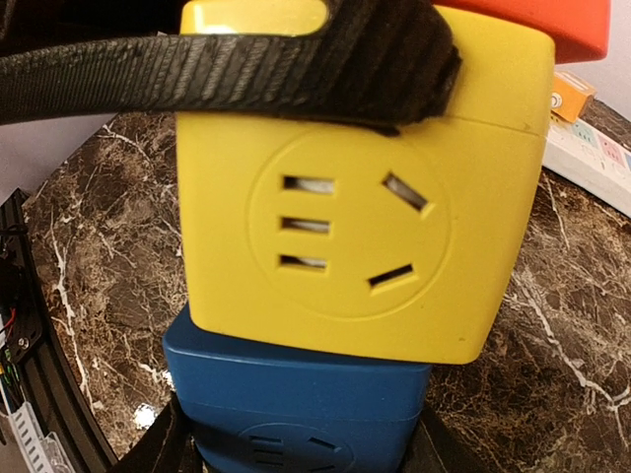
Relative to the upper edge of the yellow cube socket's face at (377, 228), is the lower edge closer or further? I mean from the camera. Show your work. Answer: Normal (right, down, forward): [-0.11, 0.38, -0.92]
Result: further
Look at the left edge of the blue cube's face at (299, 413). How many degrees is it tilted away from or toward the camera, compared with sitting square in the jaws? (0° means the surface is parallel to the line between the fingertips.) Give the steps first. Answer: Normal (right, down, forward): [-0.08, 0.34, -0.94]
Line between the fingertips: [1.00, -0.01, 0.02]
Result: 6 deg away
